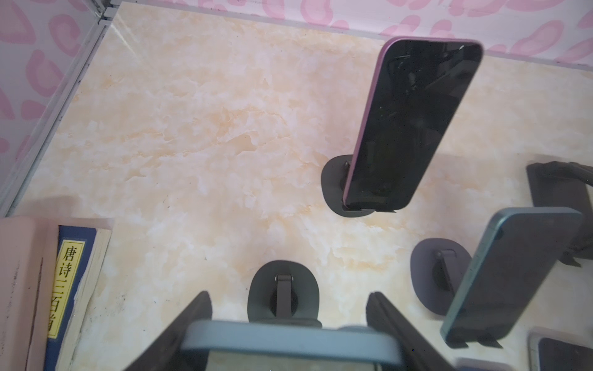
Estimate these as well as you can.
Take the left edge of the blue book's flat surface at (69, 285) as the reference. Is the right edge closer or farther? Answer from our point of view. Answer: Closer
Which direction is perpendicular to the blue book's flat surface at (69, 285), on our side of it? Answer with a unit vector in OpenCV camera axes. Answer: (-0.09, -0.27, -0.96)
